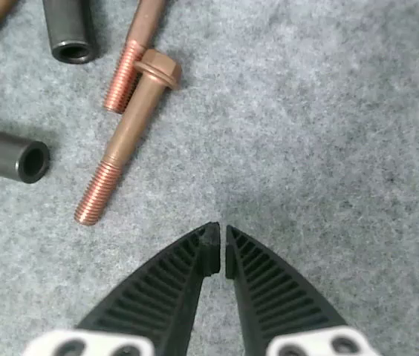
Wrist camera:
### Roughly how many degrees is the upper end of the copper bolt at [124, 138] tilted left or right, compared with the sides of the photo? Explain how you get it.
Ends: upper [164, 54]; lower [83, 224]
Result: 25° right

